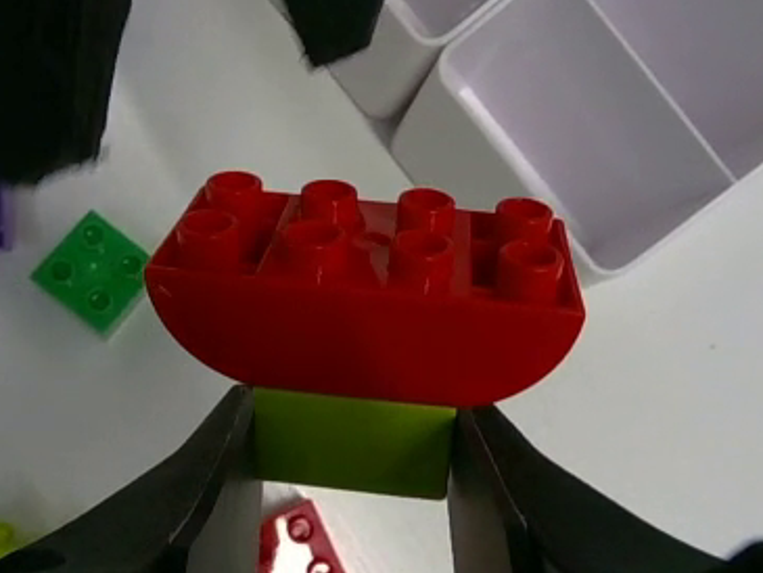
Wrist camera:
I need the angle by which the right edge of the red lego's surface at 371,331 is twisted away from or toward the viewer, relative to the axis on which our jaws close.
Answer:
toward the viewer by 6 deg
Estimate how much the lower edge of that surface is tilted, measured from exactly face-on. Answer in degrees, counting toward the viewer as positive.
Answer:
-39
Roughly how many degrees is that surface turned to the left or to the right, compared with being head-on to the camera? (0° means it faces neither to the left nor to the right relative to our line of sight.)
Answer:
to the left by 7 deg
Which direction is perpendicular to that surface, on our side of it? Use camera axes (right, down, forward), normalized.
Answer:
[-0.09, 0.58, -0.81]
